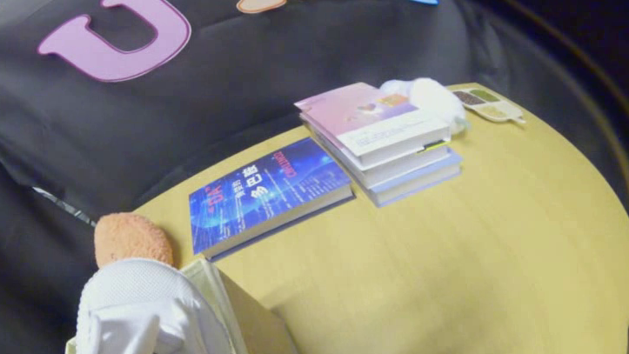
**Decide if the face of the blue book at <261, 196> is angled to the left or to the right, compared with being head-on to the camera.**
left

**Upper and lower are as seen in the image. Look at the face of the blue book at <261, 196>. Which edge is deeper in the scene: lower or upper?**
upper

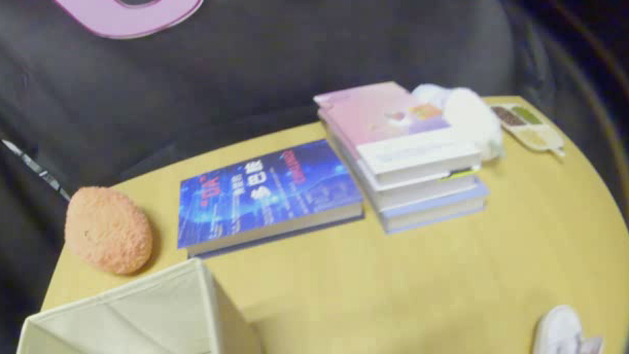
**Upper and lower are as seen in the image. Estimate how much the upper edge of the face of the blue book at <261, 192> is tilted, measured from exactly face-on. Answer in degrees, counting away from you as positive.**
49

